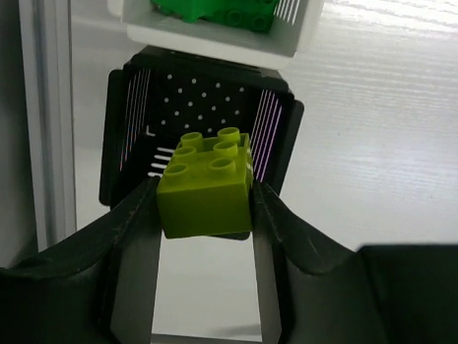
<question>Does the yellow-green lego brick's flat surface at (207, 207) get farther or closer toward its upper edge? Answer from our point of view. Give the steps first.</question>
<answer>Normal (right, down, forward): [-0.07, 0.37, -0.93]
Result: closer</answer>
